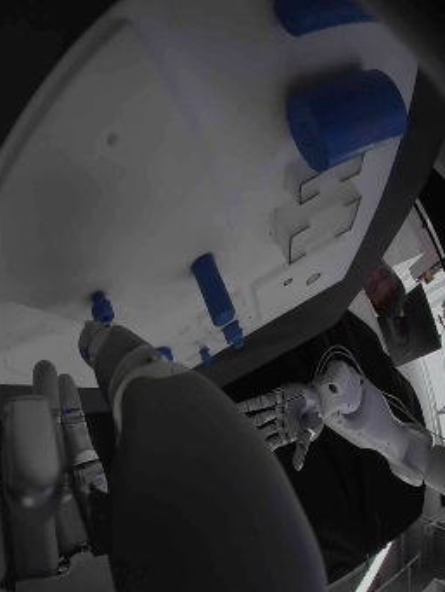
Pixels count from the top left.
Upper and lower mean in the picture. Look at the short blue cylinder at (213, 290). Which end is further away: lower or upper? Upper.
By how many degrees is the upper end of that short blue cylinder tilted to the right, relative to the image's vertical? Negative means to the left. -22
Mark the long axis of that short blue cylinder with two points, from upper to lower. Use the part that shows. (199, 257) and (226, 324)
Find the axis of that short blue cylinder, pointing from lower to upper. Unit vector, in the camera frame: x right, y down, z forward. x=-0.41, y=-0.84, z=0.35
